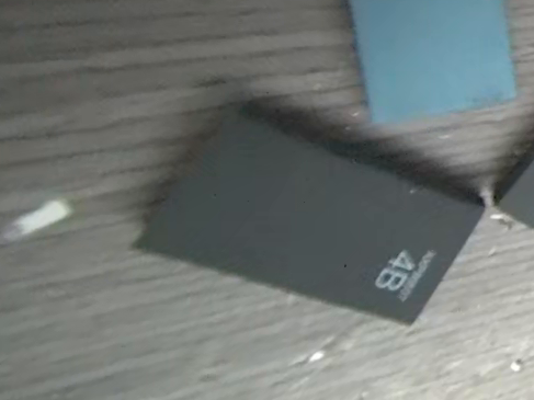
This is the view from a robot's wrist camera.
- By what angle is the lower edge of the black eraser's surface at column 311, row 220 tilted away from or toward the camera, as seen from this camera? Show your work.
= Normal (right, down, forward): (-0.07, 0.26, -0.96)
Result: 16 degrees away.
